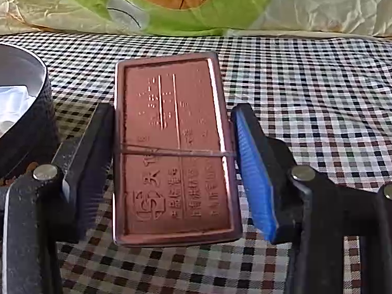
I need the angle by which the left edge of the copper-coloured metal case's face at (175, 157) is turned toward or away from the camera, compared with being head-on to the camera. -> 4° away
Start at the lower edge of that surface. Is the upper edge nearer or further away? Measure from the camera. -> further away
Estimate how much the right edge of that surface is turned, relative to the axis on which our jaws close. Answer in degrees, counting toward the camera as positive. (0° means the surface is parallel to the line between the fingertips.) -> 5
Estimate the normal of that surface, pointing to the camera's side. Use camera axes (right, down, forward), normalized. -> (-0.01, -0.31, -0.95)
